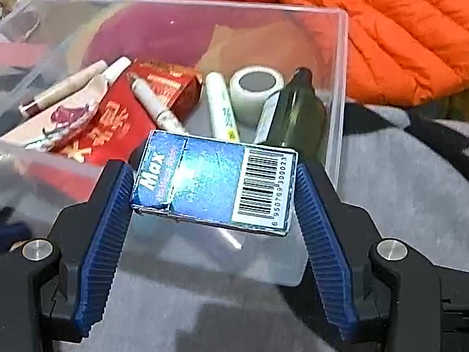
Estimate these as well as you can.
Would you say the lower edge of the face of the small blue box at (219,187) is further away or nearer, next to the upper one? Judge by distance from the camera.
nearer

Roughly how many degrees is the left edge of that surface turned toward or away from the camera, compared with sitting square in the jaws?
away from the camera by 2°

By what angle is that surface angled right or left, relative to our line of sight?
0°

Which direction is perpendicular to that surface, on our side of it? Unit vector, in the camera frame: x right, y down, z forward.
(0.03, -0.36, -0.93)

